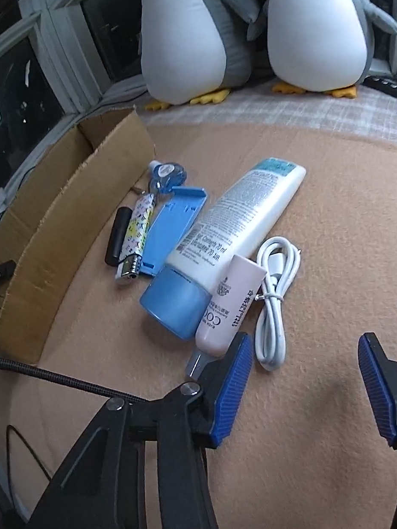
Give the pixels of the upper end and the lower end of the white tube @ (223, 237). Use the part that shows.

(295, 160) and (158, 321)

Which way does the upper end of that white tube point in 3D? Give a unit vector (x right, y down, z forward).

x=0.62, y=-0.75, z=0.20

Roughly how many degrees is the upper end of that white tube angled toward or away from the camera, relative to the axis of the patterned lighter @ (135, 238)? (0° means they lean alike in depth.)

toward by 19 deg

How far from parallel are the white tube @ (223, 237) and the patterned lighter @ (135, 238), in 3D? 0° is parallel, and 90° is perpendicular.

40 deg

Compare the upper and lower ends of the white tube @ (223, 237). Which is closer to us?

lower

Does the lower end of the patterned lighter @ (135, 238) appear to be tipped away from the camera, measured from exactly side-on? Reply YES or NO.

NO

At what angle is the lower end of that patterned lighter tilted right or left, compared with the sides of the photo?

left by 14 deg

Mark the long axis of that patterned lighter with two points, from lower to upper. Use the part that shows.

(125, 284) and (148, 192)

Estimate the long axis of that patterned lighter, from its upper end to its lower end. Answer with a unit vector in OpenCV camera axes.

x=-0.05, y=0.83, z=-0.55

